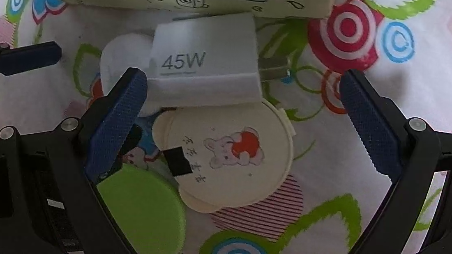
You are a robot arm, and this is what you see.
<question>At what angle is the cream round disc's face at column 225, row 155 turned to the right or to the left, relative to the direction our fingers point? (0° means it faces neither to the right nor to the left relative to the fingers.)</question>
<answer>8° to the left.</answer>
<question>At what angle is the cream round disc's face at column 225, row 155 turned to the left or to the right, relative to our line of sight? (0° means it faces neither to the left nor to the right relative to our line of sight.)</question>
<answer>10° to the left.</answer>
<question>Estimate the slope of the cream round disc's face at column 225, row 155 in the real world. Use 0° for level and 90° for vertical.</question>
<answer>1°.</answer>
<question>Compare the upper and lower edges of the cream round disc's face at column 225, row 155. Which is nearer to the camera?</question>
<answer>The upper edge.</answer>
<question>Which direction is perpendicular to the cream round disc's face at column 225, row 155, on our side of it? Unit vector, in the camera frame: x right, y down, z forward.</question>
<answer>(-0.17, 0.11, -0.98)</answer>
